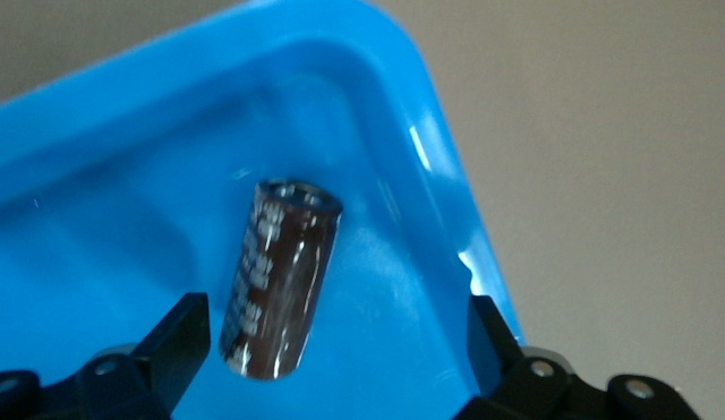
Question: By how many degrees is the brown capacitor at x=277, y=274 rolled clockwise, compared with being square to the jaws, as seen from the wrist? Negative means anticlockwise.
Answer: 17

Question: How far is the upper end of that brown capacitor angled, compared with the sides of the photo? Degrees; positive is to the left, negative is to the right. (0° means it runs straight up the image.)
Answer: -15

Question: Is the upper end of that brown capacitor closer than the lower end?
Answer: yes

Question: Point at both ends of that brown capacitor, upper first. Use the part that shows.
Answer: x=301, y=182 and x=250, y=377

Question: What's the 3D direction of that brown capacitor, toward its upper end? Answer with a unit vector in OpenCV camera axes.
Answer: [0.27, -0.92, -0.29]

